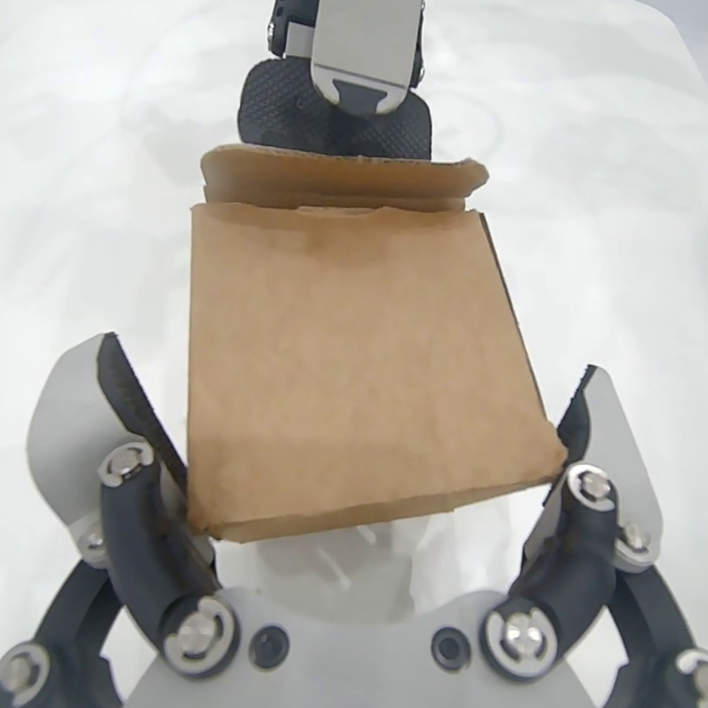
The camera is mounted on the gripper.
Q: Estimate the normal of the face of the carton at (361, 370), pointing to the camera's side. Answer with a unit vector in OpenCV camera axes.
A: (0.13, -0.43, -0.89)
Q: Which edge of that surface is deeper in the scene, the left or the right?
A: The right edge.
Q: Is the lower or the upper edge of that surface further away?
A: The upper edge.
